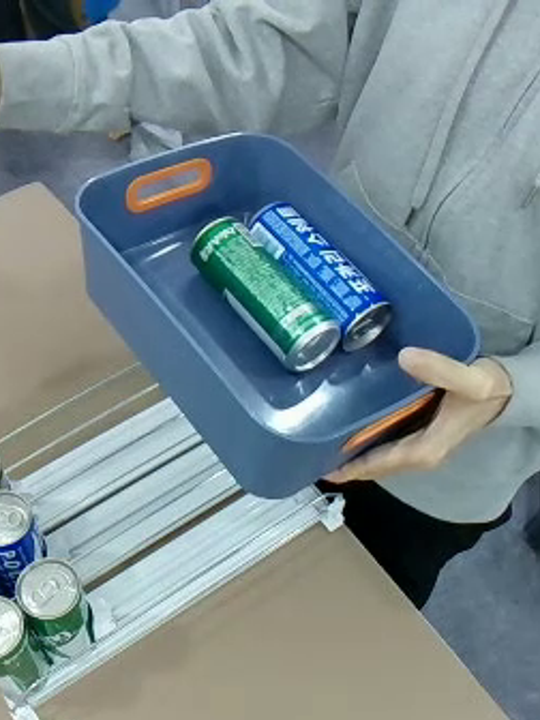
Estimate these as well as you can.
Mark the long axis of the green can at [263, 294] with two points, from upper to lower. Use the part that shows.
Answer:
[202, 229] and [324, 359]
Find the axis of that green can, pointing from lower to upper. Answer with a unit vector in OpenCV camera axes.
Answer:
x=-0.60, y=-0.68, z=0.42
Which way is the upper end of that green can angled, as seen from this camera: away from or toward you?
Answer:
away from me
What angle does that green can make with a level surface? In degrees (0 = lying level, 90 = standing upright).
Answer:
2 degrees
